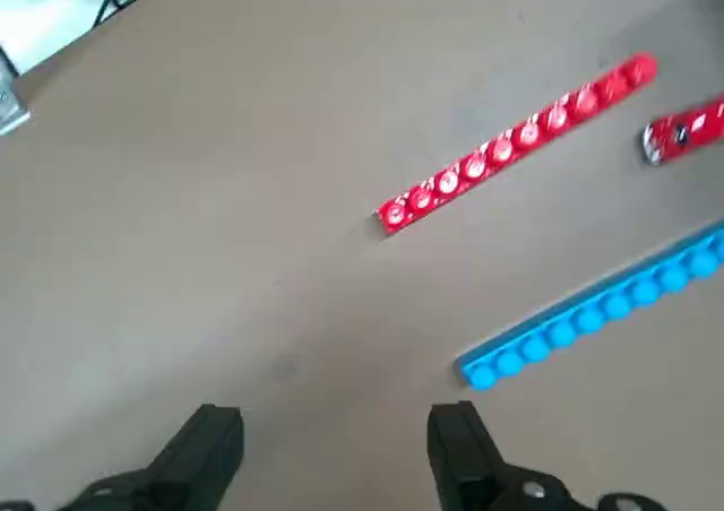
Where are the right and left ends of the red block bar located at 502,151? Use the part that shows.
656,61 and 381,222
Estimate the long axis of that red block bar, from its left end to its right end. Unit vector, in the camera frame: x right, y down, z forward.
(0.86, -0.50, -0.06)
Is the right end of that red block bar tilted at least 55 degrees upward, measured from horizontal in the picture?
No.
